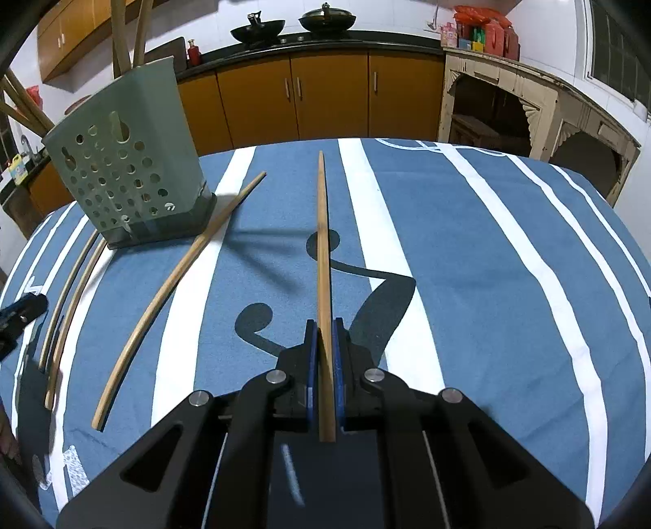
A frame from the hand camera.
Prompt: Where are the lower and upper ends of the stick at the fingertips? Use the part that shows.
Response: (327, 442) and (321, 151)

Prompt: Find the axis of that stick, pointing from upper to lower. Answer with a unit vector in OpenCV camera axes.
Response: [0.02, 0.73, -0.69]

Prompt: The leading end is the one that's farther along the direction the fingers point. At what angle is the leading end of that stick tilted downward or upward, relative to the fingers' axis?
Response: up by 32 degrees

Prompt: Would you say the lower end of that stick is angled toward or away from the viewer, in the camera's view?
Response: toward

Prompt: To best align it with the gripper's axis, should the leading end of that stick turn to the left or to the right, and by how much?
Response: turn it right by 1 degree

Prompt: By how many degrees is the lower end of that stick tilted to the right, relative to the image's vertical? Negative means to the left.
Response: 1

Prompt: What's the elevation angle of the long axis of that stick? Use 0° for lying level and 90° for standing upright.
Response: 4 degrees

